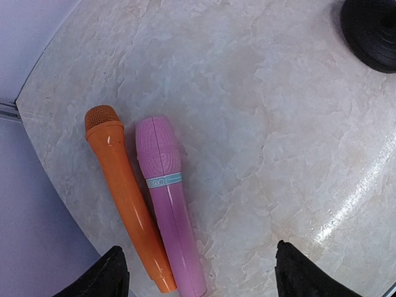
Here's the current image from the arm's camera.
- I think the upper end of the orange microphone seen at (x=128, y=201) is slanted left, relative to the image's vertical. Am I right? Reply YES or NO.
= YES
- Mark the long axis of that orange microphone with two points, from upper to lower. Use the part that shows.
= (x=98, y=105) and (x=169, y=292)
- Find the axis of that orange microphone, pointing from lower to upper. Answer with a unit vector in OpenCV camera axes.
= [-0.37, -0.92, 0.13]
